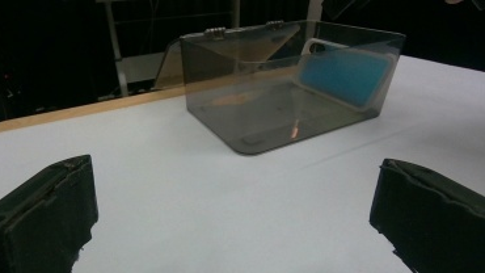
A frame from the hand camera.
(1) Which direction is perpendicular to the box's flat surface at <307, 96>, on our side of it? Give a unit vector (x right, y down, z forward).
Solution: (0.52, 0.44, -0.73)
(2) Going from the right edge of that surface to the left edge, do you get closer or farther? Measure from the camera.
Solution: Closer.
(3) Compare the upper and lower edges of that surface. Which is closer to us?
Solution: The upper edge.
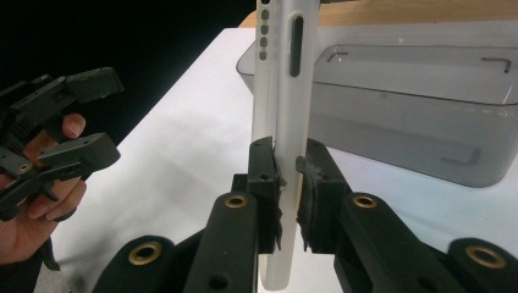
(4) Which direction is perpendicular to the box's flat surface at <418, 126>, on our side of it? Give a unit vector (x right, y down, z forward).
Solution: (-0.53, 0.79, -0.29)
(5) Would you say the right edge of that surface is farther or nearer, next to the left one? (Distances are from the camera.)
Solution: Nearer.
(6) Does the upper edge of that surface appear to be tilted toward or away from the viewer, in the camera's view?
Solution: Toward the viewer.
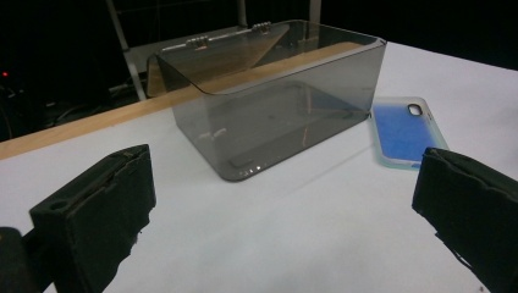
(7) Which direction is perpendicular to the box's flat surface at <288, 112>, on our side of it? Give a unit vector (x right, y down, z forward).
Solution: (0.55, 0.50, -0.67)
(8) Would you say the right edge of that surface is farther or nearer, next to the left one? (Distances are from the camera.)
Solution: Farther.
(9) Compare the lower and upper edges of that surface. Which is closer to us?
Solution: The upper edge.
